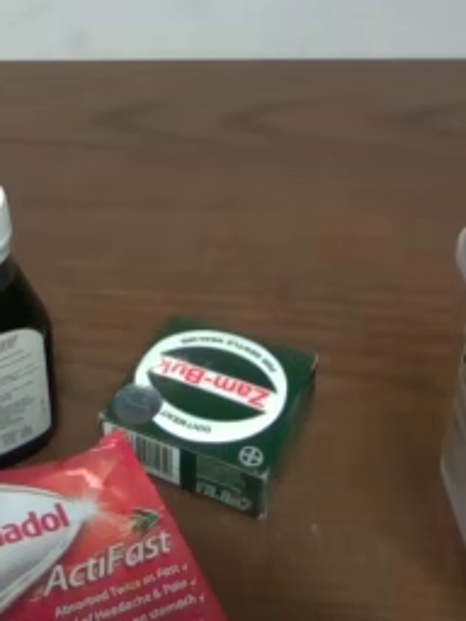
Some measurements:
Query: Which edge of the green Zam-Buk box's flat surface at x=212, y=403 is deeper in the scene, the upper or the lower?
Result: The upper edge
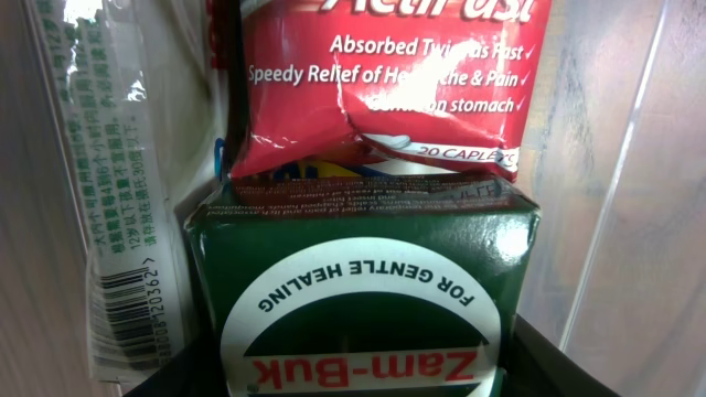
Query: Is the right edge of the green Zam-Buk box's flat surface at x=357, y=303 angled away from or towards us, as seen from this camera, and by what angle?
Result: Away from us by 3°
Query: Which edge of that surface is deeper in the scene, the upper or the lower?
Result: The lower edge
